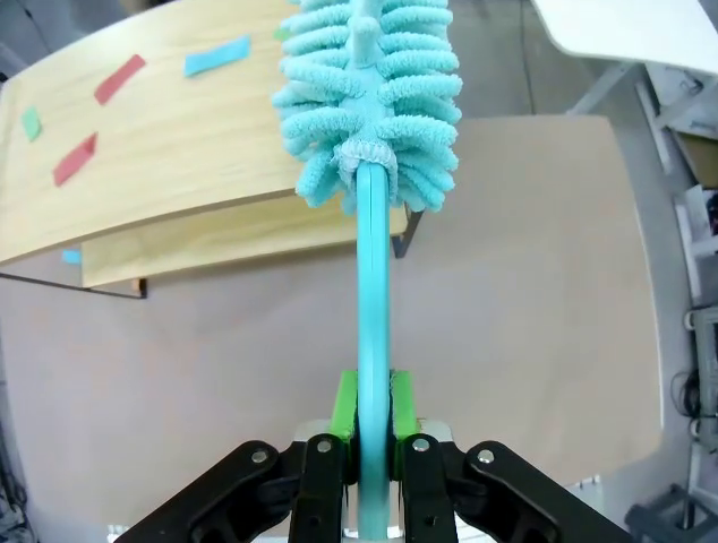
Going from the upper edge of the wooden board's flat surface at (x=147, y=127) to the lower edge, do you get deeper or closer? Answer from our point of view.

Closer

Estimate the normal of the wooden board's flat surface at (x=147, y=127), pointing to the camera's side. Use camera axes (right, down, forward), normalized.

[-0.03, -0.13, -0.99]

